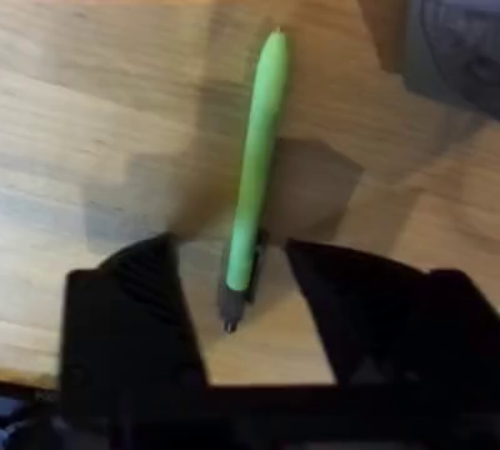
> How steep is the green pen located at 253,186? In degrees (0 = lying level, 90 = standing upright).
0 degrees.
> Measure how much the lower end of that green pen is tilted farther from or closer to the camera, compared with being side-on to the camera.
33 degrees farther from the camera.
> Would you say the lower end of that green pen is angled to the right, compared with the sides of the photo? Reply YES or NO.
NO
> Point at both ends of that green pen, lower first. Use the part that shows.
229,330 and 279,29
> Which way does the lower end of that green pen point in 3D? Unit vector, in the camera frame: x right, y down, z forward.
[-0.13, 0.81, 0.57]
